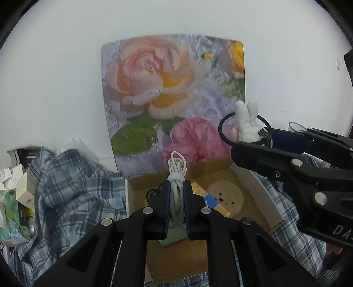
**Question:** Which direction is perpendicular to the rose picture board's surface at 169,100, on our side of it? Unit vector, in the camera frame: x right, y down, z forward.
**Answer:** x=0.10, y=0.35, z=-0.93

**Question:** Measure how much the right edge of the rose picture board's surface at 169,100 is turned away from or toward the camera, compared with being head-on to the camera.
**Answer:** 3 degrees away

